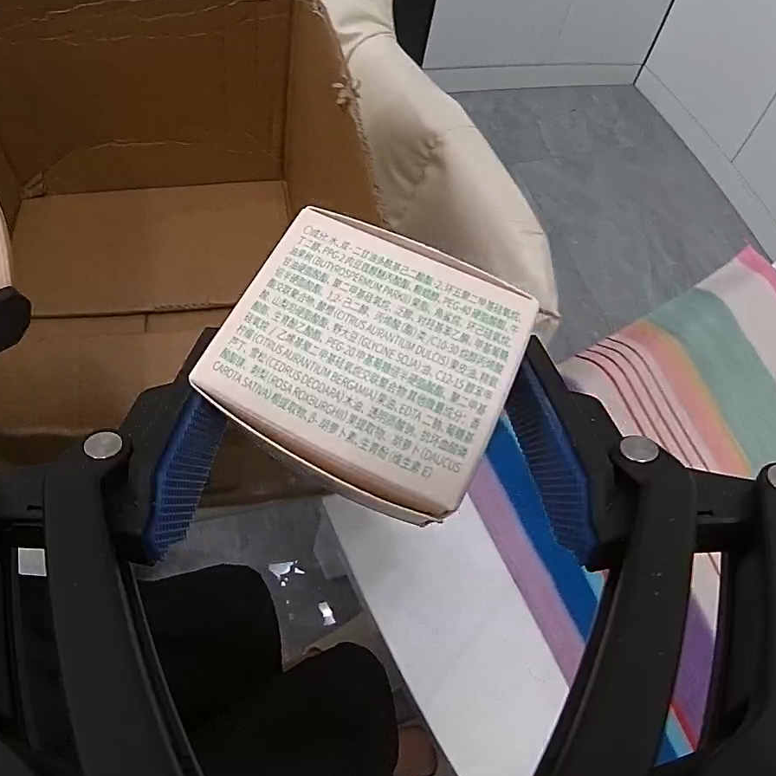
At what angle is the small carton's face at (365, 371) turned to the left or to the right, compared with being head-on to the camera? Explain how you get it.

Normal (right, down, forward): [0.00, -0.29, -0.96]
Result: to the left by 2 degrees

